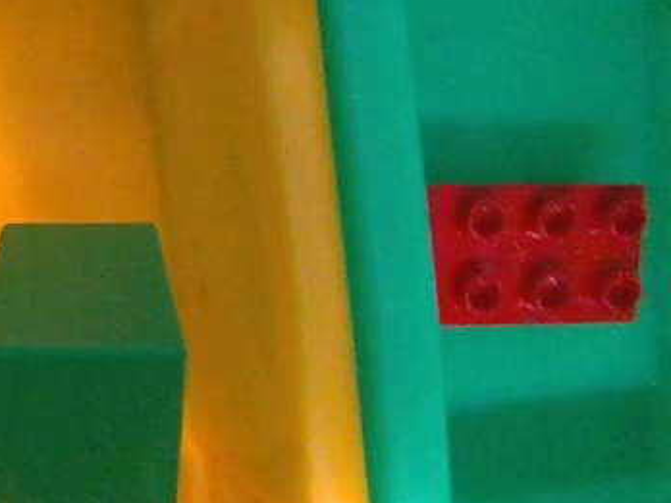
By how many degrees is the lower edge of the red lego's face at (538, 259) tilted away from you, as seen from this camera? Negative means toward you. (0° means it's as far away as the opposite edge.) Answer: 5
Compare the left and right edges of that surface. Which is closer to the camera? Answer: left
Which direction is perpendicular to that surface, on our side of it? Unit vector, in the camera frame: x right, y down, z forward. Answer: x=0.43, y=0.05, z=-0.90
